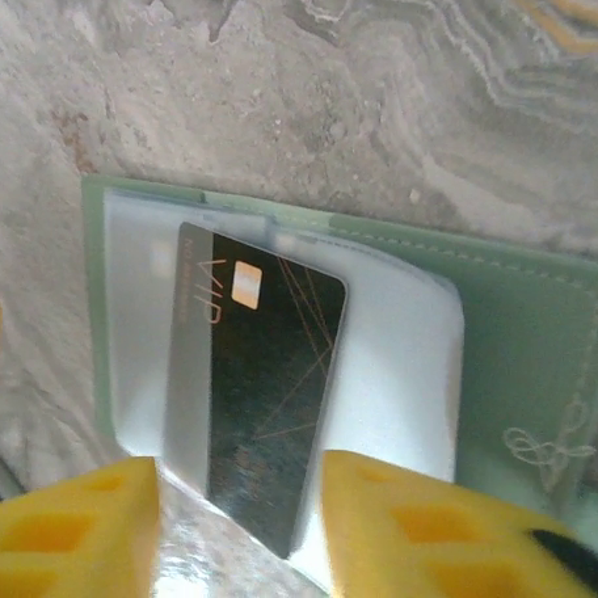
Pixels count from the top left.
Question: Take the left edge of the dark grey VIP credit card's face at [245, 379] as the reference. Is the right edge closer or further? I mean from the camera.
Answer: Closer

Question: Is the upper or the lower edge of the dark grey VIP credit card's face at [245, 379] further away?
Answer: Lower

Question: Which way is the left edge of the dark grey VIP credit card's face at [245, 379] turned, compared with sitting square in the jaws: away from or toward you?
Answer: Away

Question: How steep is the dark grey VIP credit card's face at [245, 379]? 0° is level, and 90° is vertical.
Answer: 1°

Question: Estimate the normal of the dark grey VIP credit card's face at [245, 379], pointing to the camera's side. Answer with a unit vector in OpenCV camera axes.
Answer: [-0.62, 0.19, -0.76]

